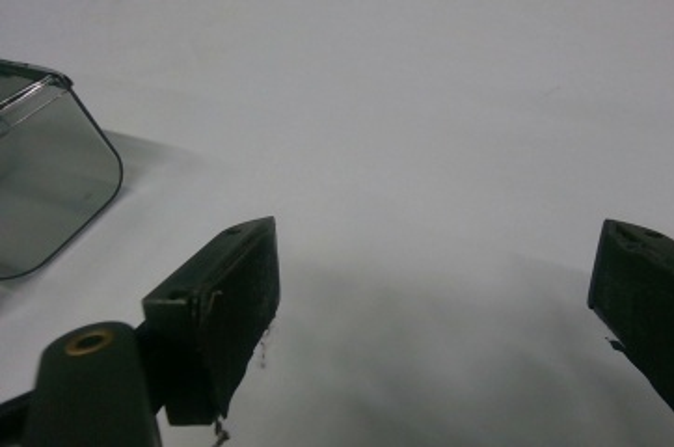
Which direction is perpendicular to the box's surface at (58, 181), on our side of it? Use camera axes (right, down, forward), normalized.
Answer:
[0.90, 0.27, -0.35]
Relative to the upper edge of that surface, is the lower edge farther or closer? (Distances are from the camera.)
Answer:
farther
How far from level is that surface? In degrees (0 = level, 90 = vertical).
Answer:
87 degrees
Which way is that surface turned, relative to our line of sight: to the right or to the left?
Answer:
right
